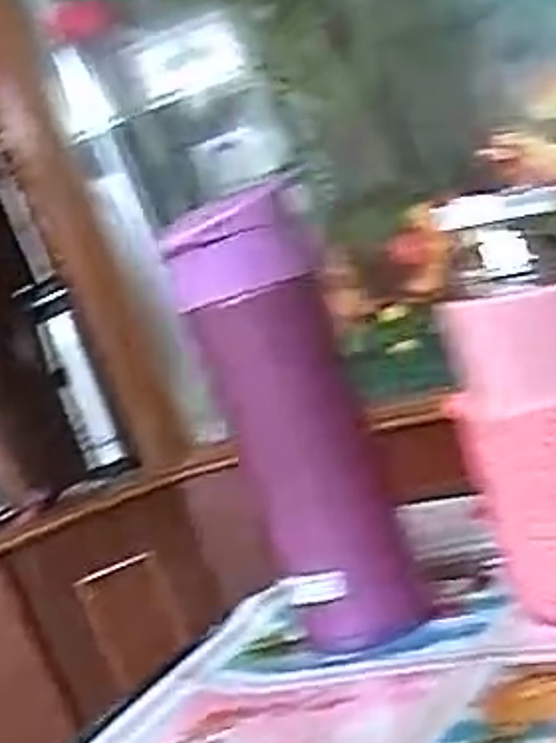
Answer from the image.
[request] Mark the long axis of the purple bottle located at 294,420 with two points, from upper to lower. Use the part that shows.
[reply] 207,200 and 375,646
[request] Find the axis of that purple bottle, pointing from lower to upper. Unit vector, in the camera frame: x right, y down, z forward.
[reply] (-0.33, -0.94, -0.05)
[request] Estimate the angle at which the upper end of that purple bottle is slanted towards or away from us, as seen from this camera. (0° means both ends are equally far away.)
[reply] towards by 6°
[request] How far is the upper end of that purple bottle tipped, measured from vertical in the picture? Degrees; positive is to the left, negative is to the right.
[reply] 21
